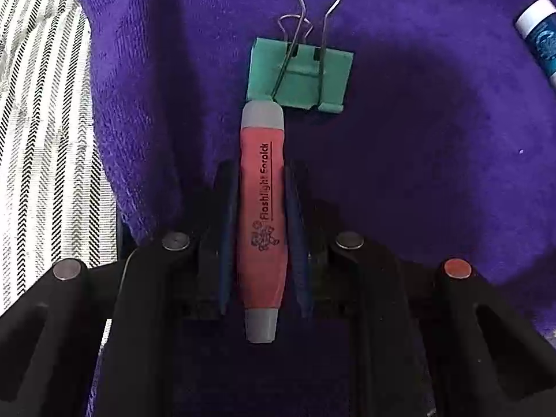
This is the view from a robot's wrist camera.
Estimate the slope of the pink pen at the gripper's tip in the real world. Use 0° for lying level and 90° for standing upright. 3 degrees
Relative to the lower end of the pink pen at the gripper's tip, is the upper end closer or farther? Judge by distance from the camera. farther
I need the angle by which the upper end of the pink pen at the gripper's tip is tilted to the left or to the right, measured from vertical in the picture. 1 degree to the left
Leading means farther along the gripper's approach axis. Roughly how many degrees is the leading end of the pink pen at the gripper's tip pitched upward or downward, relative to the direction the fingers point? 40 degrees upward
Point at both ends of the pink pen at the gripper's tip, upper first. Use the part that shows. (260,100) and (263,342)
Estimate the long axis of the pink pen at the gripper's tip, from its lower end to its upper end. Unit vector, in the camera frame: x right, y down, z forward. x=-0.03, y=-0.97, z=0.25
